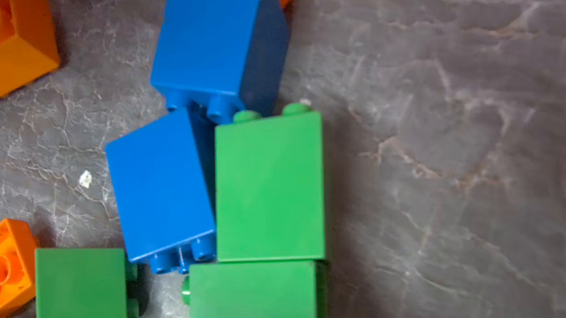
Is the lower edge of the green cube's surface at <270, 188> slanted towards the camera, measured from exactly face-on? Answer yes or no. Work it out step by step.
Normal (right, down, forward): x=-0.22, y=-0.32, z=-0.92
Result: yes
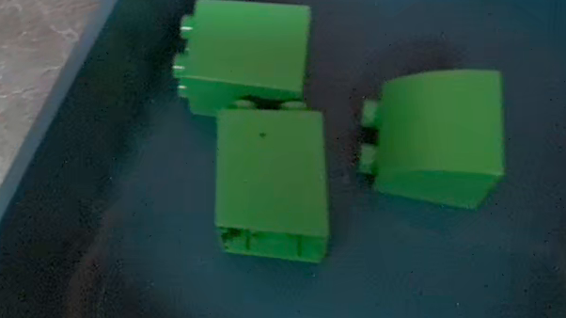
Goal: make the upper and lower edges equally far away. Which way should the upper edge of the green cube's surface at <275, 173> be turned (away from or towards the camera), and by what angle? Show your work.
Normal (right, down, forward): x=0.02, y=-0.34, z=-0.94
Result: turn it towards the camera by 19 deg
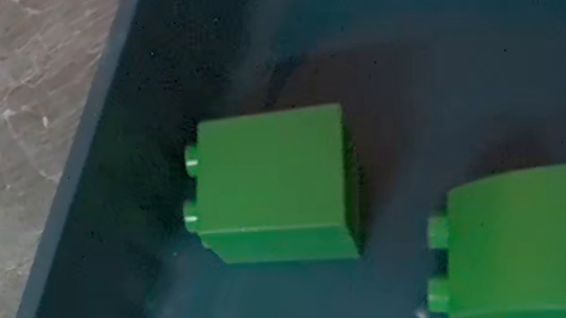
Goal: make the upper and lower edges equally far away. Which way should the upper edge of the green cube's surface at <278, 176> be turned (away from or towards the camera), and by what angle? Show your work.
Normal (right, down, forward): x=-0.20, y=-0.32, z=-0.92
Result: turn it towards the camera by 18 deg
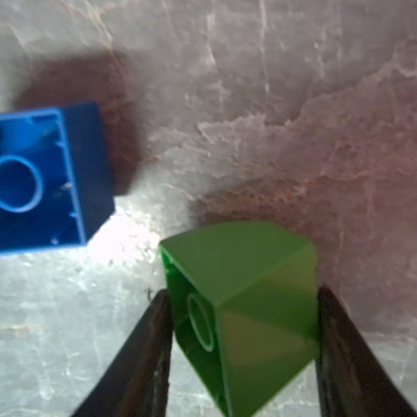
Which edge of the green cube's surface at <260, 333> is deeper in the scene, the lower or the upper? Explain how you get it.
Normal (right, down, forward): x=0.52, y=0.28, z=-0.81
Result: lower
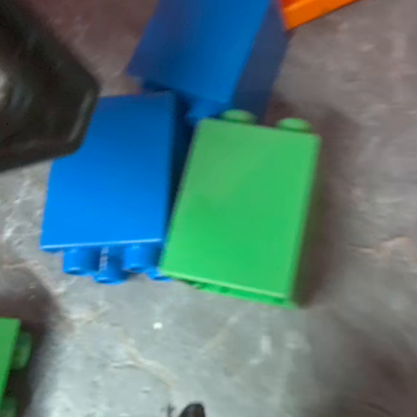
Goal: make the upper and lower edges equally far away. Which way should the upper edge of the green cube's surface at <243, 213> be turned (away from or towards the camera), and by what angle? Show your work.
Normal (right, down, forward): x=-0.26, y=-0.26, z=-0.93
Result: turn it towards the camera by 15 deg
